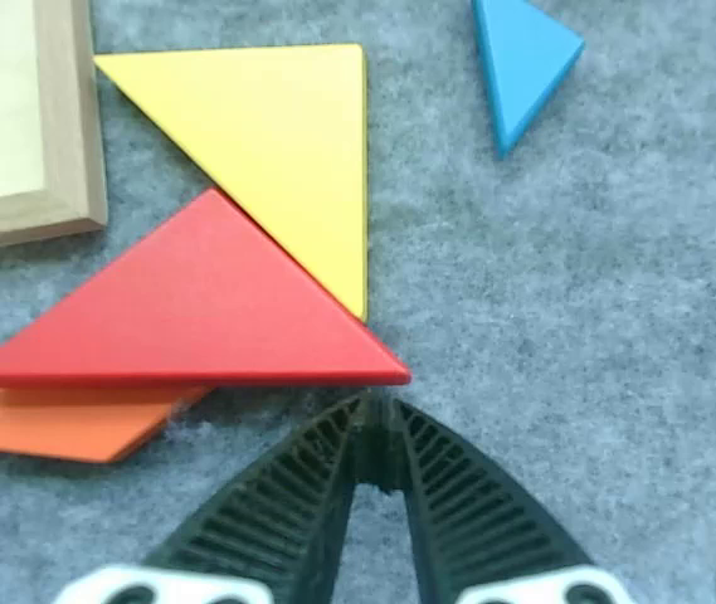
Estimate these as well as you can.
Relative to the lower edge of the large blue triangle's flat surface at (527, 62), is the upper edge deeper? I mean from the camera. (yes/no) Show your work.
Normal (right, down, forward): x=-0.15, y=-0.13, z=-0.98
Result: Yes
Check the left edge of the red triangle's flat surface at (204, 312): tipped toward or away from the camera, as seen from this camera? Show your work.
Normal (right, down, forward): x=-0.13, y=-0.32, z=-0.94
Result: Away from the camera
